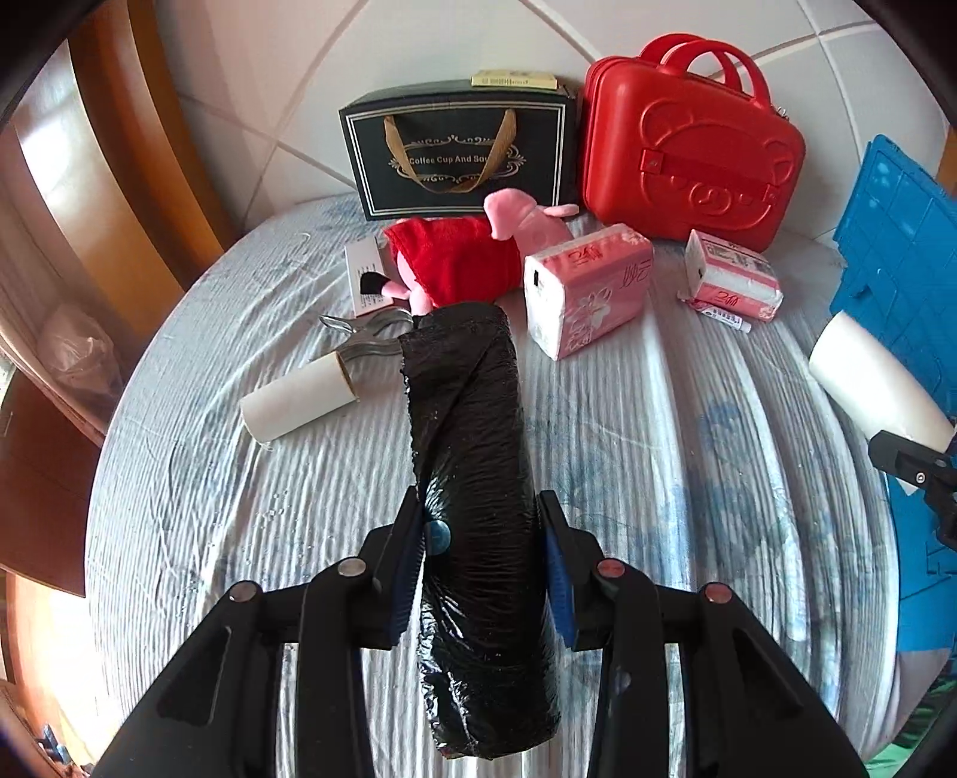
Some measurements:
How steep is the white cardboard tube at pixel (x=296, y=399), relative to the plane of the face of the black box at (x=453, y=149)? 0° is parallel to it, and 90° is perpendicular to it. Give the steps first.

Ends: right (x=347, y=372); left (x=246, y=427)
Axis, left to right (right, down, forward): x=0.88, y=-0.43, z=0.19
Other normal: x=-0.11, y=0.84, z=-0.54
Result: 34 degrees

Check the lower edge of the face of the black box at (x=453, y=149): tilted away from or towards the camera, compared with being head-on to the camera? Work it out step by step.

Normal (right, down, forward): x=-0.11, y=0.84, z=-0.54
Result: Away from the camera

